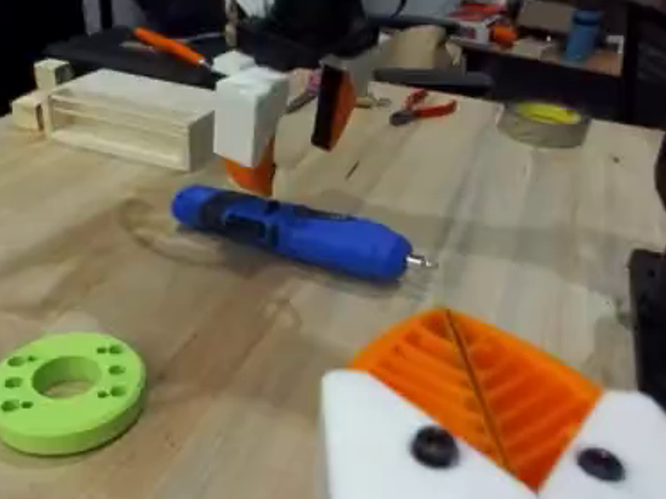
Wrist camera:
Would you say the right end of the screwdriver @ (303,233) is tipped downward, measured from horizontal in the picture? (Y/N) Y
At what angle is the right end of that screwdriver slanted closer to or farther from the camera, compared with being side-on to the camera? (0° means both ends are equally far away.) closer by 22 degrees
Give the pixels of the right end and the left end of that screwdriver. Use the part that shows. (433,267) and (173,199)
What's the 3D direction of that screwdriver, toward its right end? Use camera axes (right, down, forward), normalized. (0.92, 0.25, -0.31)
